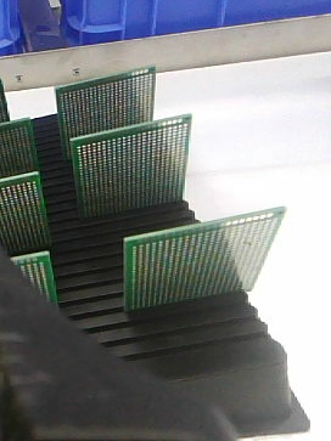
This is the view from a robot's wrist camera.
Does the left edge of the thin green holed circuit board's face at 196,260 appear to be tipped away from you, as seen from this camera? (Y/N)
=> N
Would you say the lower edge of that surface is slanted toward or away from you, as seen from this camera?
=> Away from me
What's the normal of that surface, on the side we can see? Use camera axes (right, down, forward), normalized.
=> [0.26, 0.83, -0.49]
